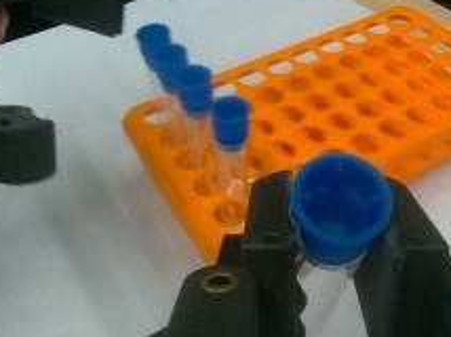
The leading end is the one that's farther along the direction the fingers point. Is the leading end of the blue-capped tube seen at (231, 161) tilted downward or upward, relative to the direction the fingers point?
Downward
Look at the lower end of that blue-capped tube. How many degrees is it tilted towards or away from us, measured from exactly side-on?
53° away from us
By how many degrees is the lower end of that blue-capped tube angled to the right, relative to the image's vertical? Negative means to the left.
2
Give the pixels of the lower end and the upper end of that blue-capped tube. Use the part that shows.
(234, 224) and (229, 97)
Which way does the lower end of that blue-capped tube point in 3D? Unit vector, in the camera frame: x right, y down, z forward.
x=0.03, y=0.61, z=0.79
